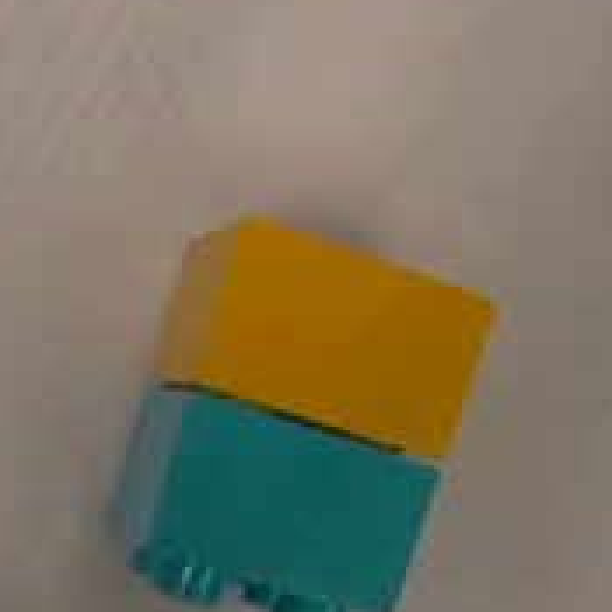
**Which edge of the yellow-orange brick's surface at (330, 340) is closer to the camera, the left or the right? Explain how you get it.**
Normal (right, down, forward): [0.25, -0.02, -0.97]
Result: left

